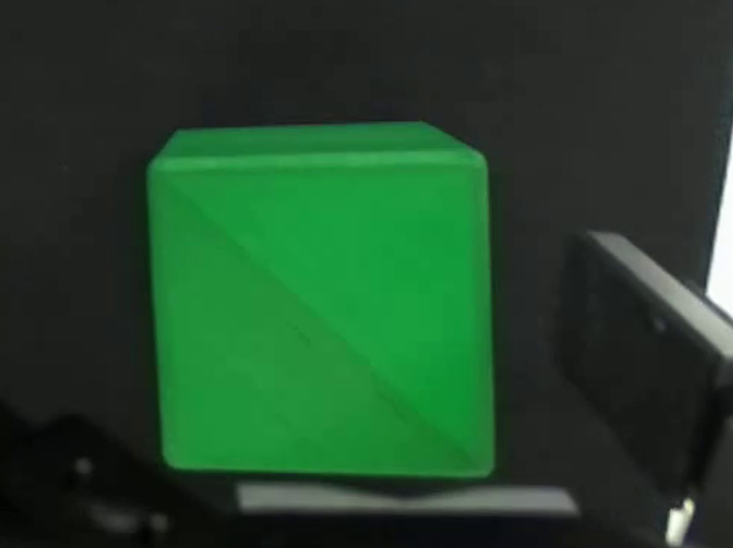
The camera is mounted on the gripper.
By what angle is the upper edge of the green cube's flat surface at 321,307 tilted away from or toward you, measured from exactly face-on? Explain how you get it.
Normal (right, down, forward): (0.02, 0.25, -0.97)
Result: 16 degrees toward
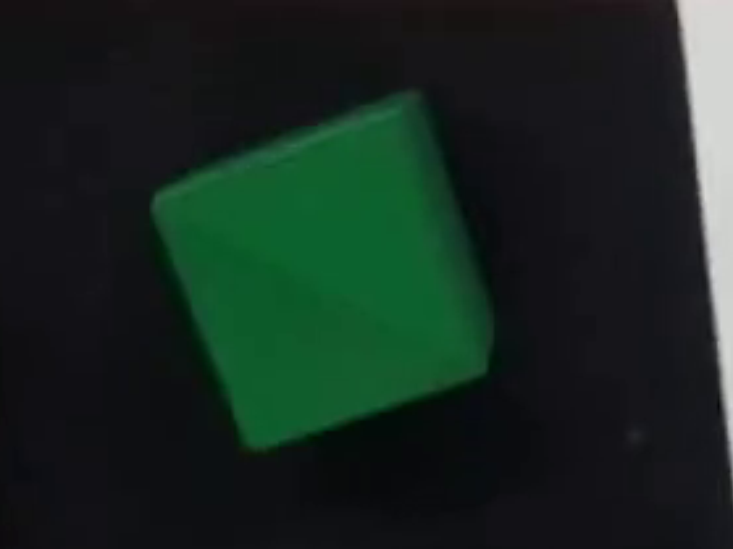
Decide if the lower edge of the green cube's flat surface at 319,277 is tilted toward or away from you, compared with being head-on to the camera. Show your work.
Normal (right, down, forward): (-0.14, 0.18, -0.97)
Result: Away
